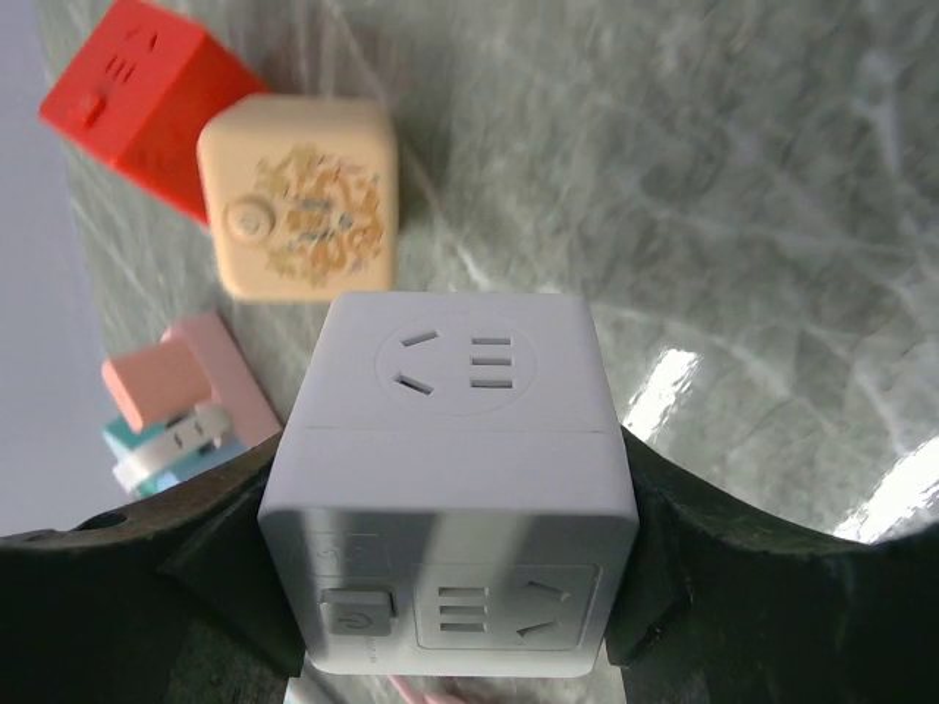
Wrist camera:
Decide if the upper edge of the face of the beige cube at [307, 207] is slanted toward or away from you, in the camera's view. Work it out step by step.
Normal (right, down, forward): [0.10, 0.52, -0.85]
Result: Toward me.
